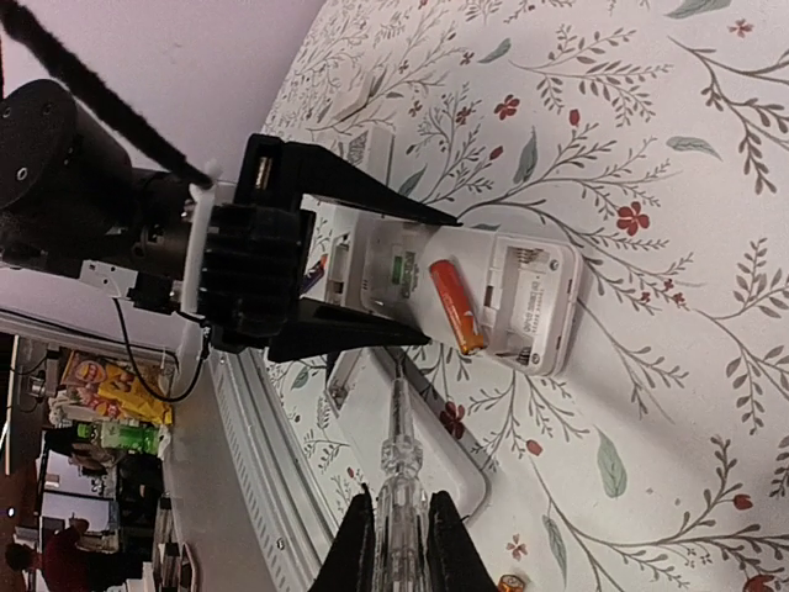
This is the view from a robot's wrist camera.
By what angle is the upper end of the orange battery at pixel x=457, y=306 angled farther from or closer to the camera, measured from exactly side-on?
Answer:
23 degrees farther from the camera
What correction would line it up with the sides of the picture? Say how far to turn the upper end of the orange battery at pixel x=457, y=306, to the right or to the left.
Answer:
turn it 21 degrees to the right
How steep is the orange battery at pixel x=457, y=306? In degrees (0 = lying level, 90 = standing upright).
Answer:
7 degrees
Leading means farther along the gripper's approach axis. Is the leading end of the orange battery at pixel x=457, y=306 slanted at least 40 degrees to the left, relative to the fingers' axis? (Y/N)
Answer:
N
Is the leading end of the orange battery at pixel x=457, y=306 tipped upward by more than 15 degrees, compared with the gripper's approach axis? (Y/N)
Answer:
Y
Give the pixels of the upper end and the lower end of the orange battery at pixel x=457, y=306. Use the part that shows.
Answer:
x=439, y=260 and x=475, y=352
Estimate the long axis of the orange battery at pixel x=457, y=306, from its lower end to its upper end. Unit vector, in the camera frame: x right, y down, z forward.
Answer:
(-0.27, -0.85, 0.46)
